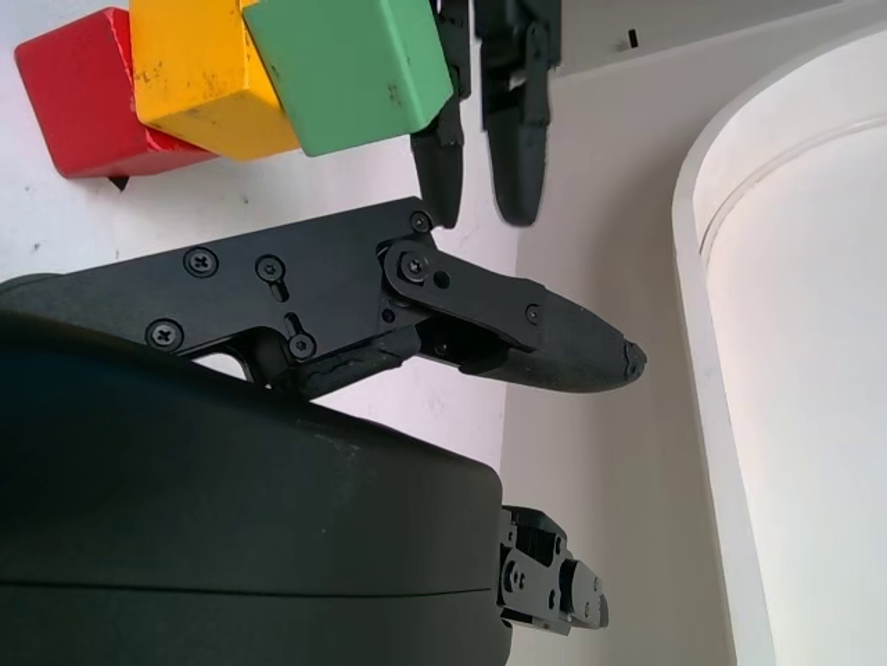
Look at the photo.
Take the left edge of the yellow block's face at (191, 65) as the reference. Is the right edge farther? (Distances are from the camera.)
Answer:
no
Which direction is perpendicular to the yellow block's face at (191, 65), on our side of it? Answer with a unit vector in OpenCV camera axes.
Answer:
[-0.36, 0.08, -0.93]
